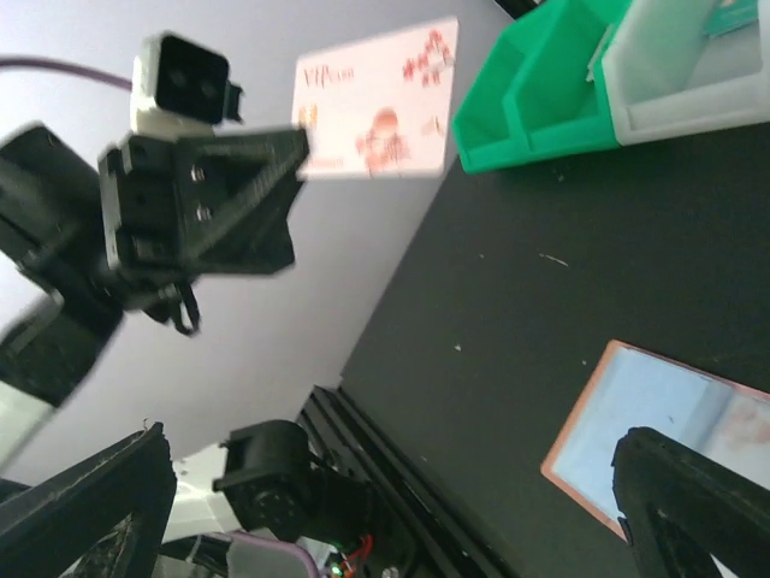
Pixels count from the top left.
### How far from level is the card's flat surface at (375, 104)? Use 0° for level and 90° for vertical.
37°

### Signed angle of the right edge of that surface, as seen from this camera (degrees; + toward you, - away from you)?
41

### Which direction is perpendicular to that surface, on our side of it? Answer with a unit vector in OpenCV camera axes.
[-0.61, -0.01, -0.79]

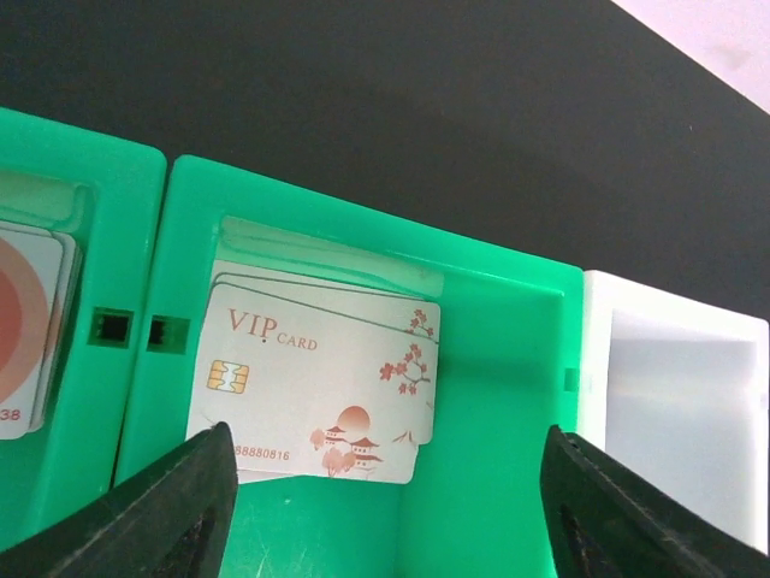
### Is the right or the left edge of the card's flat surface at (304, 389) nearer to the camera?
left

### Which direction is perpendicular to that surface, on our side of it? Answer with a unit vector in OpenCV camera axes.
[0.46, -0.04, -0.89]

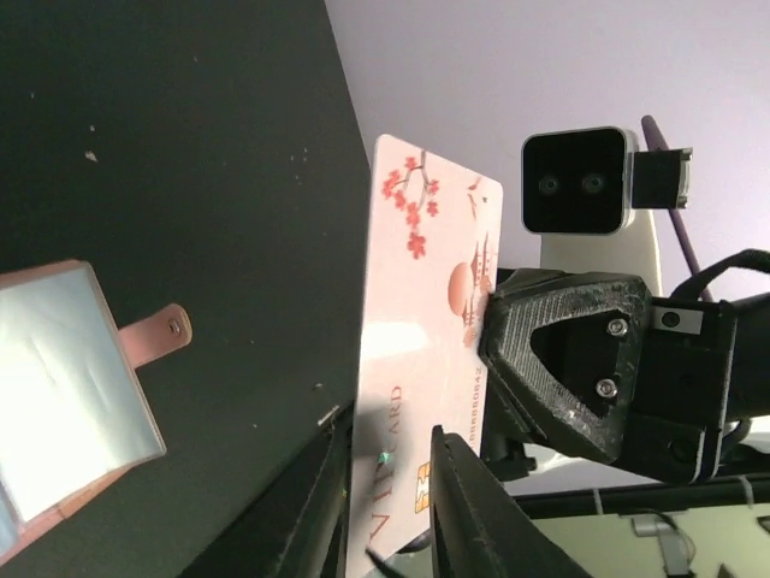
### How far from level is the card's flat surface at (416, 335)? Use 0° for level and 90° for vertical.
29°

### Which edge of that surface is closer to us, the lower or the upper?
upper

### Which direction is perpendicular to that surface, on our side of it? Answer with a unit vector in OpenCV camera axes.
[0.76, 0.13, -0.63]

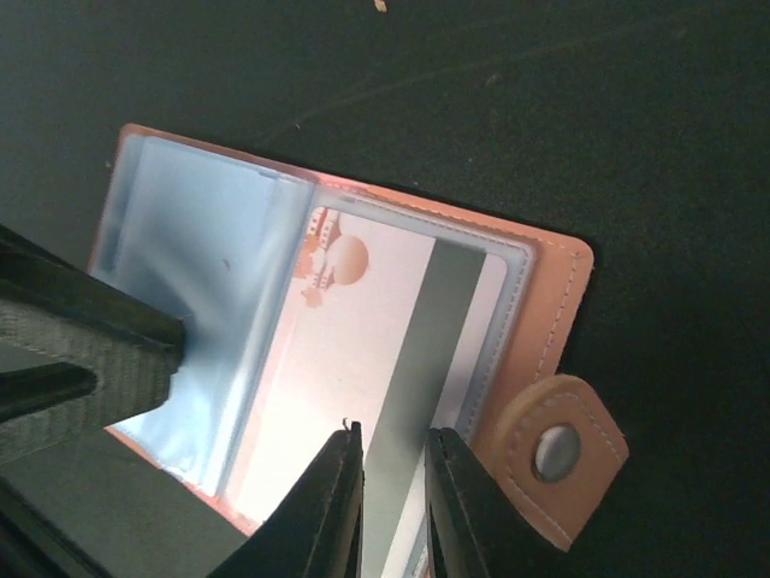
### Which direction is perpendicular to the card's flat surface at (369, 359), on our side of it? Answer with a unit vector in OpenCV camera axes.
[-0.40, -0.07, -0.91]

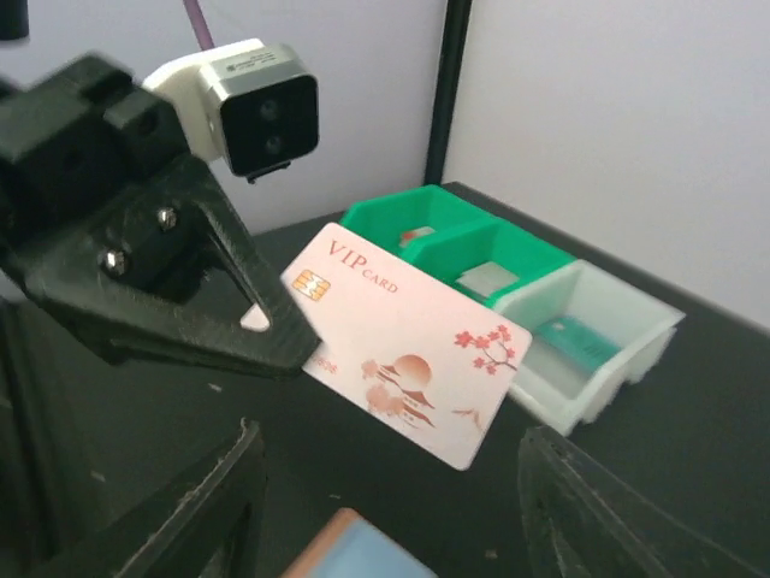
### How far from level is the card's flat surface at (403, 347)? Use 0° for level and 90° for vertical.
29°

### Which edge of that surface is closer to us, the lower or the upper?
lower

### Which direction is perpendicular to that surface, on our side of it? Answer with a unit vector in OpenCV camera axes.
[0.05, -0.46, -0.89]

